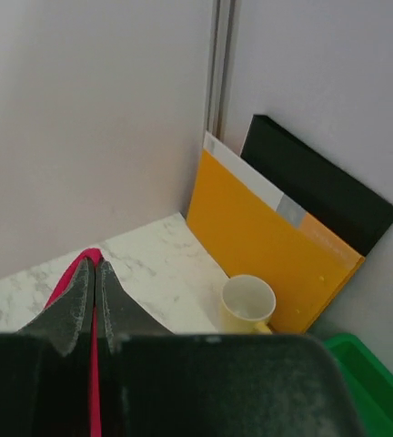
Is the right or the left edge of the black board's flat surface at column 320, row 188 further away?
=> The left edge.
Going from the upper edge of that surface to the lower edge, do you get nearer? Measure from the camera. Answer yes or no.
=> No.
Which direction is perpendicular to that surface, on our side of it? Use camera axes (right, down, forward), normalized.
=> [-0.80, 0.29, -0.52]
